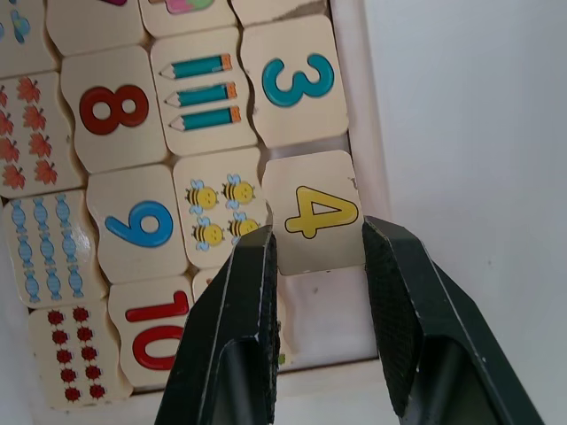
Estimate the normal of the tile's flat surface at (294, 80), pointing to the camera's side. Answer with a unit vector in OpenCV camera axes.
(0.01, 0.12, -0.99)
